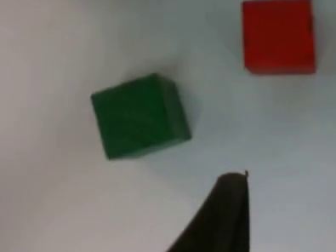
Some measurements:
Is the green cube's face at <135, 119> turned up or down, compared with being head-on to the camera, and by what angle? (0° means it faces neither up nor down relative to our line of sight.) 5 deg up
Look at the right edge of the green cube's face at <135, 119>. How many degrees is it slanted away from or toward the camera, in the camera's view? 20 deg toward the camera
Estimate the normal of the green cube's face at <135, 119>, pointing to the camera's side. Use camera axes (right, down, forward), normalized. x=-0.29, y=-0.07, z=-0.96
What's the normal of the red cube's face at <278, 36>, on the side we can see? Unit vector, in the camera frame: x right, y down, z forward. x=-0.29, y=-0.07, z=-0.95
